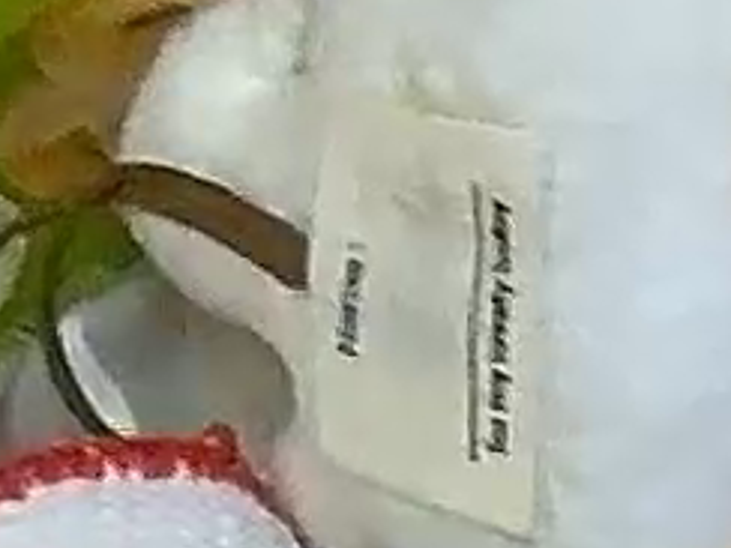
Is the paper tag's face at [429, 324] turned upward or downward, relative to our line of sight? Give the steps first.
Normal (right, down, forward): [-0.77, 0.12, -0.63]
Result: down
